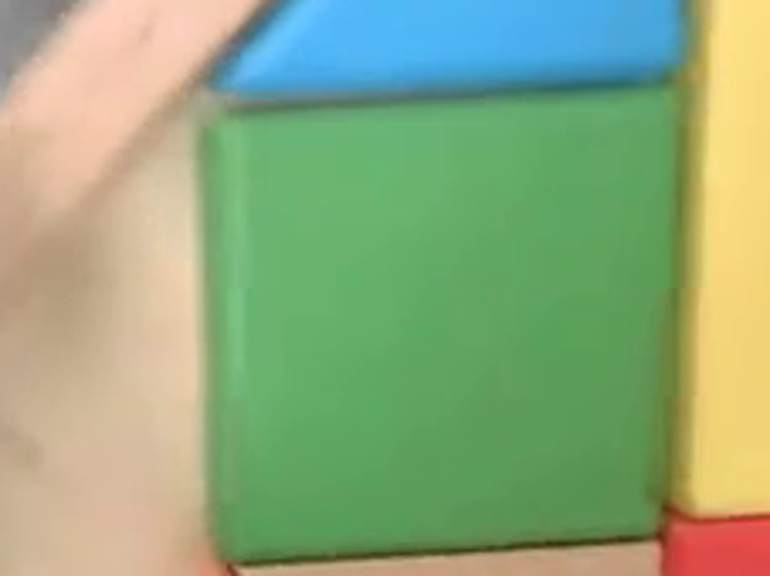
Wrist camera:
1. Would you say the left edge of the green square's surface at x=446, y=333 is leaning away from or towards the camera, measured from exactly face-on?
Towards
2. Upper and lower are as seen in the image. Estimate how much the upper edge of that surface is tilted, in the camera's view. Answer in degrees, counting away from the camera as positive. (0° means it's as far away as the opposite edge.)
-9
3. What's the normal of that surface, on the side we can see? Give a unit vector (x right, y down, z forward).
(0.24, 0.12, -0.96)
